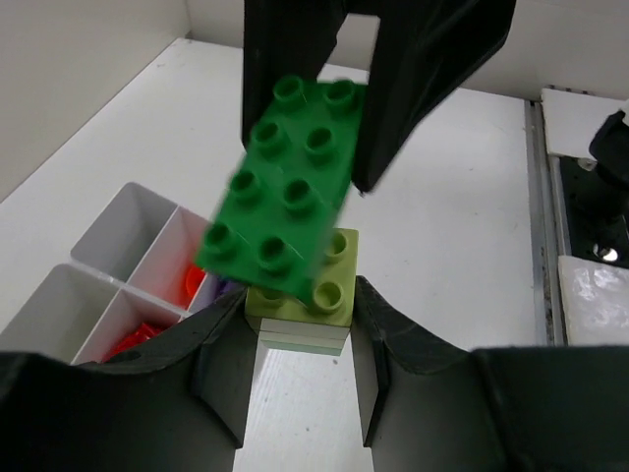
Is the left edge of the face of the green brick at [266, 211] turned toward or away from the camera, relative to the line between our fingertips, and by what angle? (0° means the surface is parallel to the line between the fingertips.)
9° away from the camera

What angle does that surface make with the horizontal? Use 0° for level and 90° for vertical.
15°

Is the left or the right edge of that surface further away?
The left edge

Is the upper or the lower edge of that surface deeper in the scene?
The upper edge

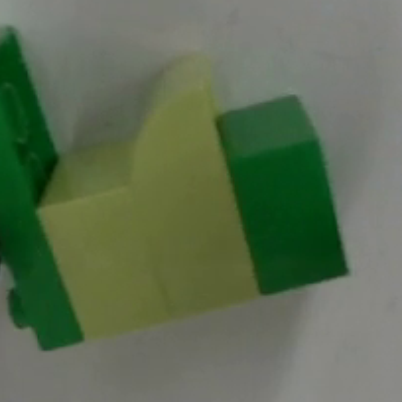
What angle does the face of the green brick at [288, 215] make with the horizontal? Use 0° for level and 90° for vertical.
1°

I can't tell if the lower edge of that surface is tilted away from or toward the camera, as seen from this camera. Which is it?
Away from the camera

